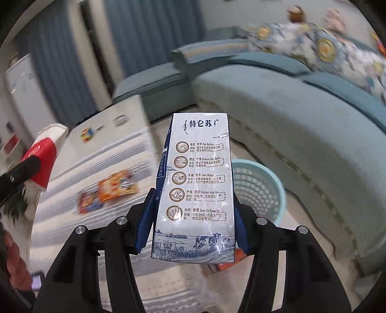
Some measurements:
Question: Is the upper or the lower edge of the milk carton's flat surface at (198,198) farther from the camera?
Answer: upper

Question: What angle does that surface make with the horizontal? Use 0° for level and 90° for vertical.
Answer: 17°

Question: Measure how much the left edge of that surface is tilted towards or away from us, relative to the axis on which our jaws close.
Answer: 4° away

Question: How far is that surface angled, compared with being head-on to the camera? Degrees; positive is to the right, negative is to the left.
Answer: -2

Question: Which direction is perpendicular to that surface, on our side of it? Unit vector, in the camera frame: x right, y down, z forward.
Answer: x=-0.06, y=-0.52, z=-0.85

